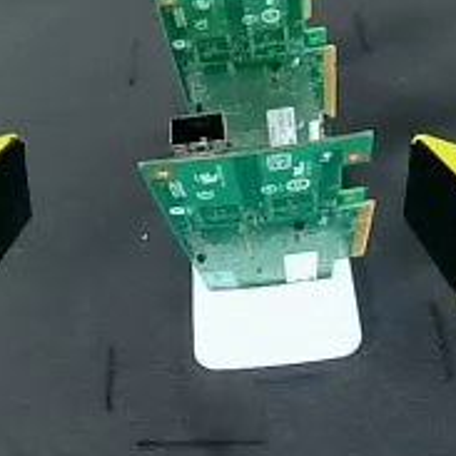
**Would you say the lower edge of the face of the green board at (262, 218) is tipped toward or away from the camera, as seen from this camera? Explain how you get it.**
Normal (right, down, forward): [0.06, 0.90, -0.43]
Result: away

